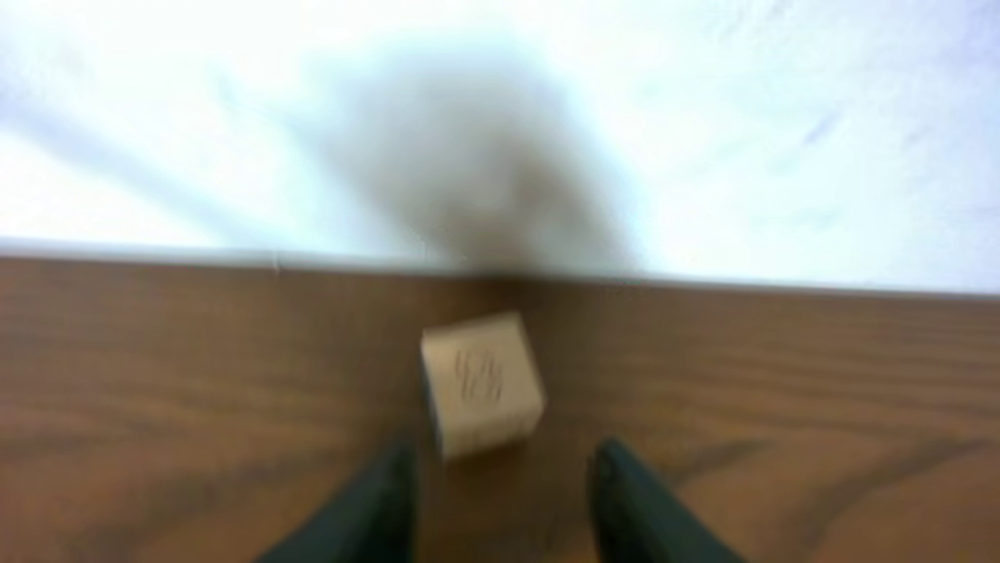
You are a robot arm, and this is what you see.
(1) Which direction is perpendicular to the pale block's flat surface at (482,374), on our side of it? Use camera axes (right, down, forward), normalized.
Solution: (0.11, -0.45, -0.89)
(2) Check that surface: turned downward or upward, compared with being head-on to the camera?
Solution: up
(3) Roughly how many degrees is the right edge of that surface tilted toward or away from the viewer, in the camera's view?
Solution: 5° away
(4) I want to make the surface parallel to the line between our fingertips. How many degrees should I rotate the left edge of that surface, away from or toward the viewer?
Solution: turn it 6° away from the viewer
